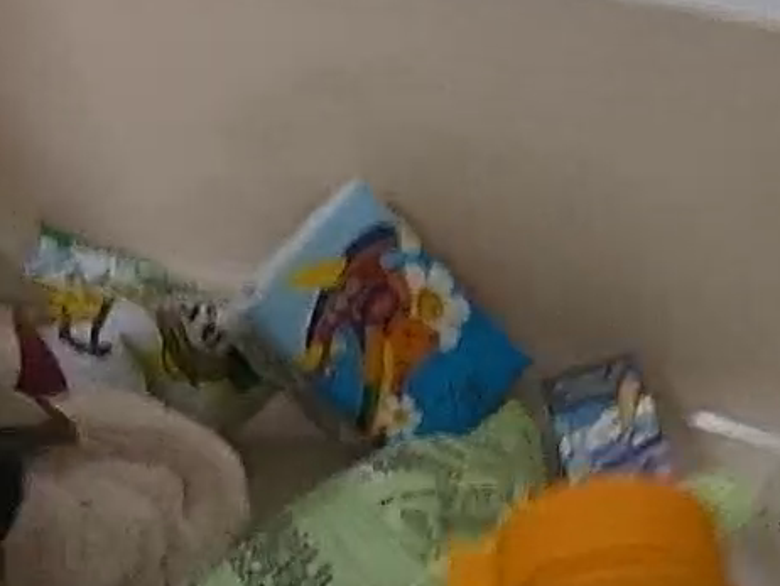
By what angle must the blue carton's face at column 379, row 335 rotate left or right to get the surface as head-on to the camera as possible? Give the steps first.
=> Normal (right, down, forward): (0.37, -0.29, -0.88)
Result: Turn it left by 22°.
